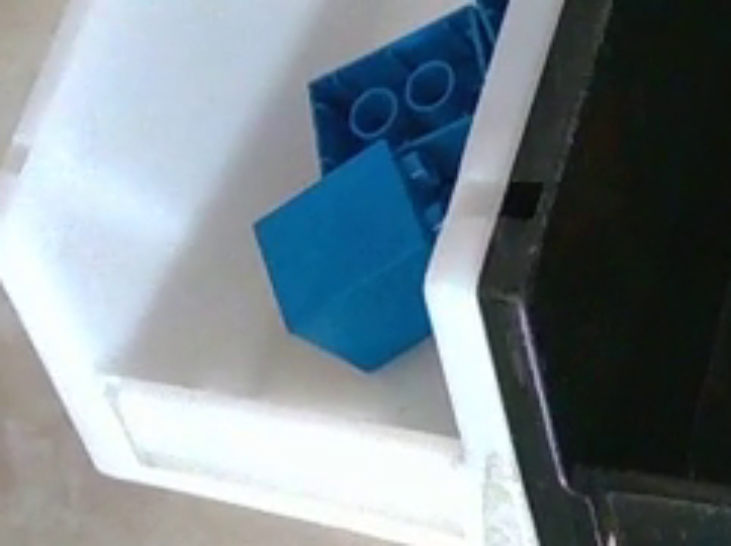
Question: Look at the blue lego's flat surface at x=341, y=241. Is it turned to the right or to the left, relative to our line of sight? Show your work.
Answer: Normal (right, down, forward): (-0.57, -0.36, -0.74)
Result: To the left

